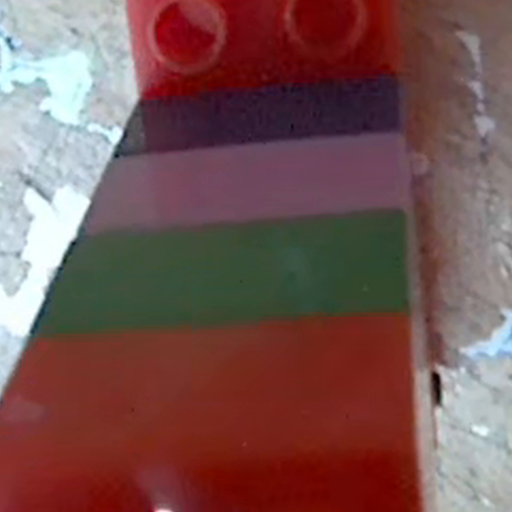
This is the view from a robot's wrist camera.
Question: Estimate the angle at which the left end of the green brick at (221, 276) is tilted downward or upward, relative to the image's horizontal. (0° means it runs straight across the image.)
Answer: 6 degrees downward

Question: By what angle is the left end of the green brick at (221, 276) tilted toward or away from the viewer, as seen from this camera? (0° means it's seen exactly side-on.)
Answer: 3 degrees away from the viewer

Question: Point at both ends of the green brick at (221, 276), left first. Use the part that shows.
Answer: (32, 295) and (410, 257)

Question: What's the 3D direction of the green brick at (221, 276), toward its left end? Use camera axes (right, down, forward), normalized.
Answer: (-0.99, 0.10, 0.03)

